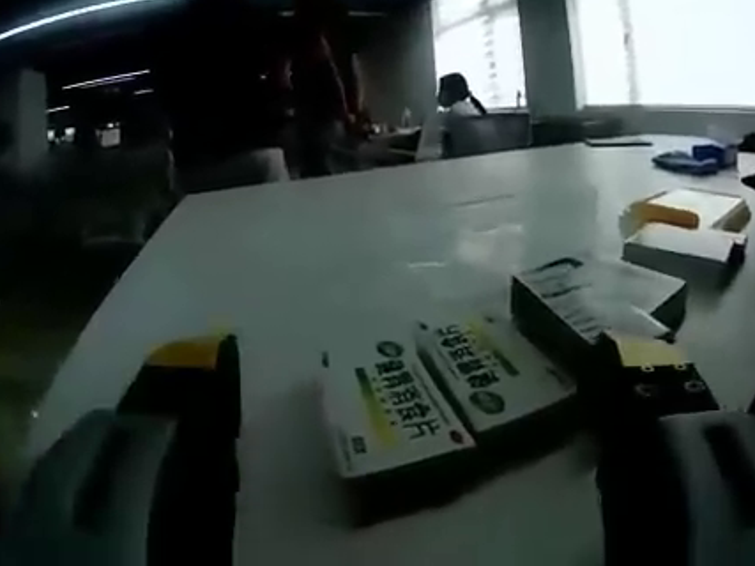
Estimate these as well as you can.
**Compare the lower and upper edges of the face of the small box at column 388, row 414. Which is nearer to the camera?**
The lower edge.

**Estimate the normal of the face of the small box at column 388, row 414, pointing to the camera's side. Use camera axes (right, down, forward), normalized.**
(-0.10, -0.90, -0.42)

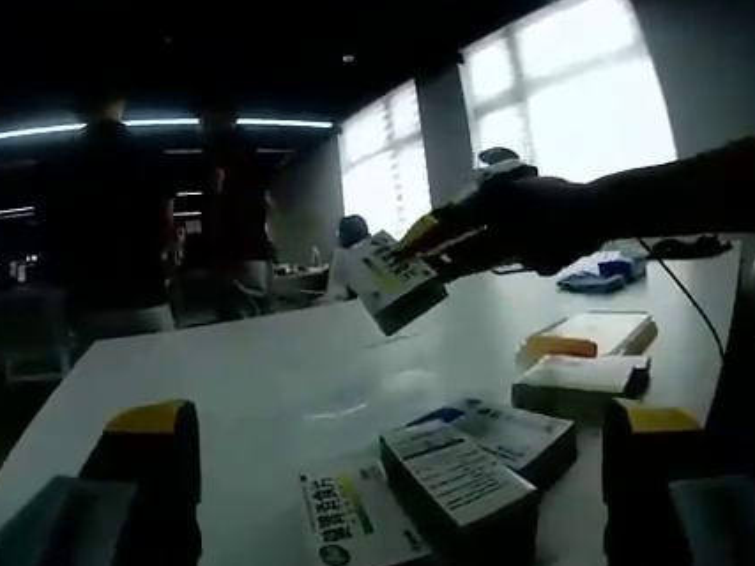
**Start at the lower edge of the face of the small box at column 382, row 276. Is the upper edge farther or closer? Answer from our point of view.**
Farther.

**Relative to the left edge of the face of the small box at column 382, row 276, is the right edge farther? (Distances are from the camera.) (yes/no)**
No.

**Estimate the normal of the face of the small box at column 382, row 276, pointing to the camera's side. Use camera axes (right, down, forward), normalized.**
(-0.43, -0.70, -0.57)

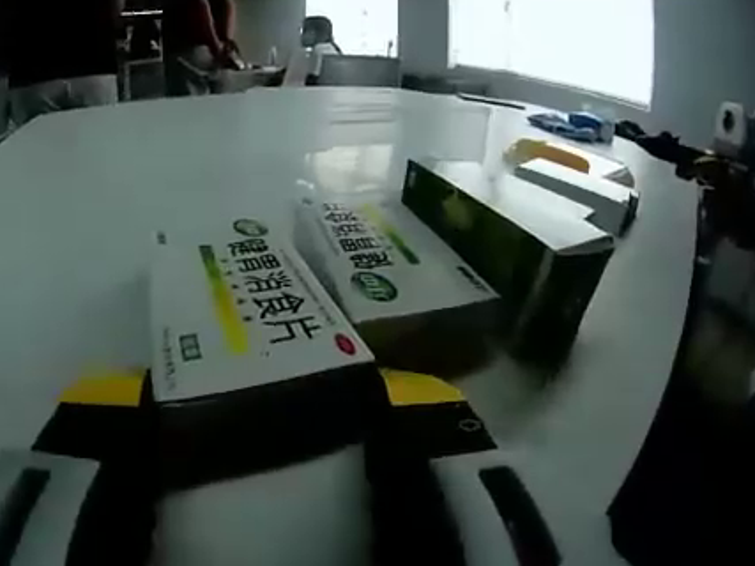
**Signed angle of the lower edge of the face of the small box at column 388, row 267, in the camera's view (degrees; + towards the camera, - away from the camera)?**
58

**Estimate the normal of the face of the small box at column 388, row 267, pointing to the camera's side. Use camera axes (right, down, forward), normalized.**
(0.17, -0.81, -0.56)

